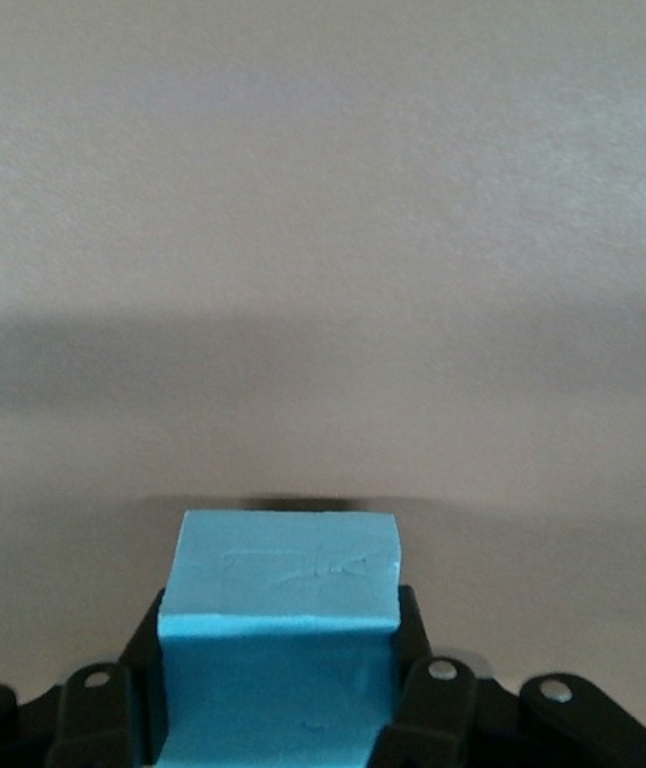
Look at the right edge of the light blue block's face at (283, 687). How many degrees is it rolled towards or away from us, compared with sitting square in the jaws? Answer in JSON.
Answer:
{"direction": "away", "degrees": 2}
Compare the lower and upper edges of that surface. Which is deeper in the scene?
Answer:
lower
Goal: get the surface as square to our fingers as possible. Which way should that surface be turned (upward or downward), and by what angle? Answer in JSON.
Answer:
{"turn": "up", "degrees": 9}
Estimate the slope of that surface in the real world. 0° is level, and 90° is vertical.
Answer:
6°
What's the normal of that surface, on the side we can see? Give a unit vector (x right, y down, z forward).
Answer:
x=0.03, y=0.27, z=-0.96
